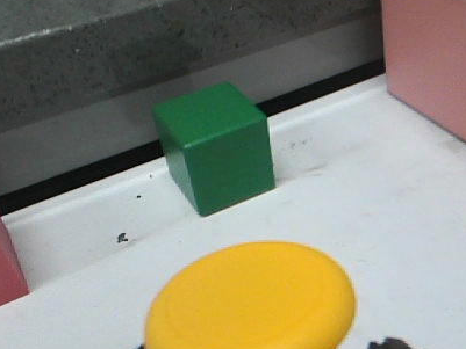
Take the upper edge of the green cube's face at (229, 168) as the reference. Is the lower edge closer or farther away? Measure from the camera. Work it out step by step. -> Normal (right, down, forward): (0.40, 0.49, -0.77)
Result: Farther away
